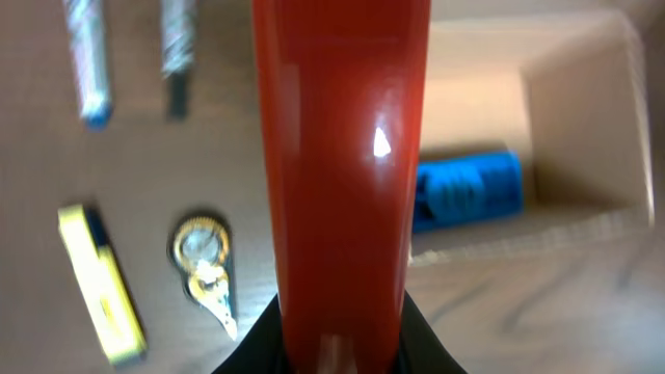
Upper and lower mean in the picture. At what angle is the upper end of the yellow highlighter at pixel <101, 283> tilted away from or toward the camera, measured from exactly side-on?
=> Toward the camera by 7 degrees.
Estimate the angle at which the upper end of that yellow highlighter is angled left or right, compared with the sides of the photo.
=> Left by 20 degrees.
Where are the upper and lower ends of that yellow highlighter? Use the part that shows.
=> <72, 205> and <130, 362>
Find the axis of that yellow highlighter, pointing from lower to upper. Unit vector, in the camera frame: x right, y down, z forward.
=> x=-0.29, y=-0.95, z=-0.07
